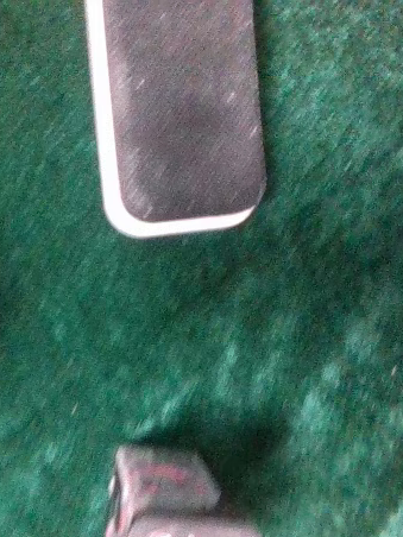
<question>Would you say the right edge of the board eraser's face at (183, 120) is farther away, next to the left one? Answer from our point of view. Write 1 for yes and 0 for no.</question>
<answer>1</answer>
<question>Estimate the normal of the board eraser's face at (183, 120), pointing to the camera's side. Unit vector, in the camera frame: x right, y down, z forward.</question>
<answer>x=0.29, y=0.08, z=-0.95</answer>
